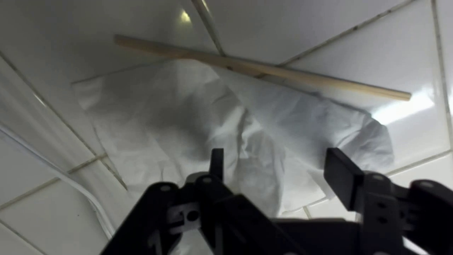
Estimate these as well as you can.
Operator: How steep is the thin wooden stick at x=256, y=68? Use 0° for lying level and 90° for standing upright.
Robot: 0 degrees
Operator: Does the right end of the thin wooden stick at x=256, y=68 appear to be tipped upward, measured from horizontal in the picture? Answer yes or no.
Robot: No
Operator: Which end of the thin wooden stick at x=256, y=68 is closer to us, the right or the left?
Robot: Left
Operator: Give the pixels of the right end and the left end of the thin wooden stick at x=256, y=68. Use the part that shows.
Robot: x=410, y=97 and x=113, y=41
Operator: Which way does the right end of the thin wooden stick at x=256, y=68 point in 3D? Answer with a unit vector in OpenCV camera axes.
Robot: (0.98, 0.17, 0.07)
